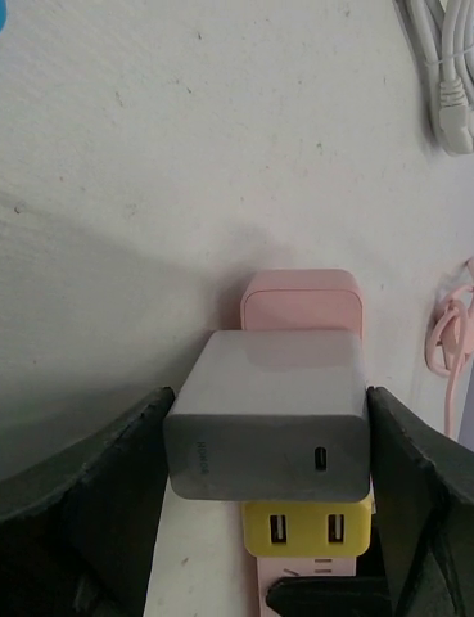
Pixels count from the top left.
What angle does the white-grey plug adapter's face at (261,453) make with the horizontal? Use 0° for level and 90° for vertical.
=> 62°
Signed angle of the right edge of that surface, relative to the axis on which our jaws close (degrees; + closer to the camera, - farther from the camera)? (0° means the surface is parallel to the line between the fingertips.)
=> 2
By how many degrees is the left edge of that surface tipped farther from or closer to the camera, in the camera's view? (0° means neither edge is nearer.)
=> 7° farther
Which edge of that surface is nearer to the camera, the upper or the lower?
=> upper
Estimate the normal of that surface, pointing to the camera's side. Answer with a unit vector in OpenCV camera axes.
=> (-0.15, 0.33, -0.93)
